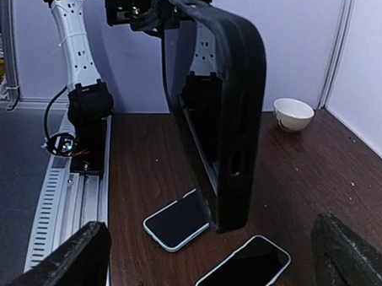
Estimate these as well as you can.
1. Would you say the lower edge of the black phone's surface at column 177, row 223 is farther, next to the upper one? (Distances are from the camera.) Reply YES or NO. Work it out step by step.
Normal (right, down, forward): (0.09, -0.81, -0.58)
Result: NO
